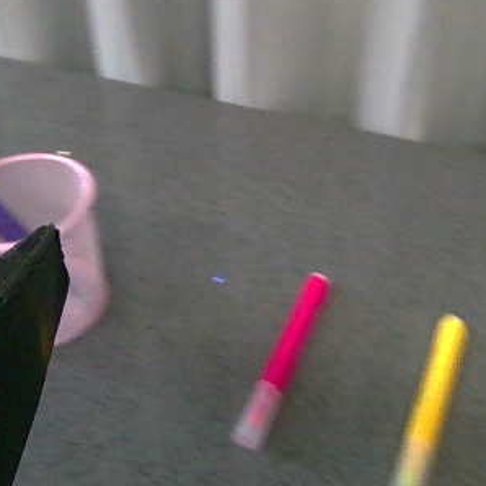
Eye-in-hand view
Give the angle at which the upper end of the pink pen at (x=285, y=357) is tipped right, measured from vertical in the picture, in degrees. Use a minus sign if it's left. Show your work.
Ends: upper (x=321, y=274); lower (x=245, y=447)
Result: 24
